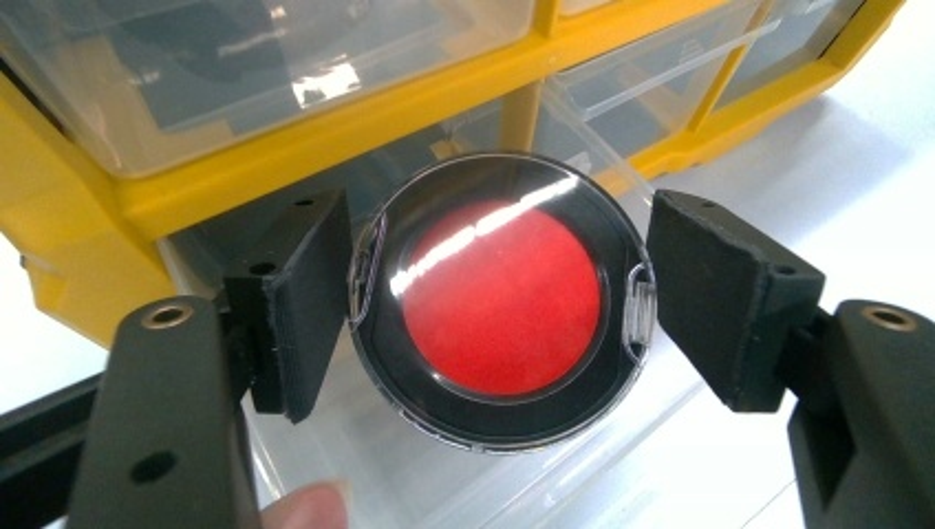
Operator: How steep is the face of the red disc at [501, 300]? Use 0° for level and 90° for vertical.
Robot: 19°
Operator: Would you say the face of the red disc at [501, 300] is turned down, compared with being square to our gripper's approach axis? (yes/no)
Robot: no
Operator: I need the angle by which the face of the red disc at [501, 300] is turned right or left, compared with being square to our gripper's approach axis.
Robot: 0°
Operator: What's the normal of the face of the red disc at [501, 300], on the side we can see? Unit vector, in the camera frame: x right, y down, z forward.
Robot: [0.00, -0.20, -0.98]
